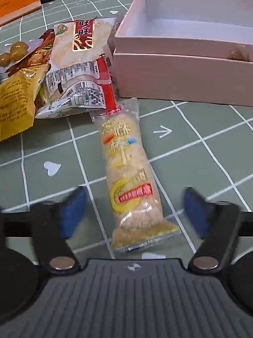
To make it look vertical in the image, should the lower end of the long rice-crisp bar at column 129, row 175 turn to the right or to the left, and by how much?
turn it 12 deg to the left
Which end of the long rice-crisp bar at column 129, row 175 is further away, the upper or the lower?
the upper end
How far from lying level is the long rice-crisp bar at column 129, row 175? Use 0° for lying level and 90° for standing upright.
1 deg
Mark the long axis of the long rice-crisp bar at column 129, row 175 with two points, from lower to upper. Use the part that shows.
column 144, row 248 and column 114, row 101
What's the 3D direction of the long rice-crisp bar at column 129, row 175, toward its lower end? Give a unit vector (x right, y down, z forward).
[0.17, 0.84, -0.52]
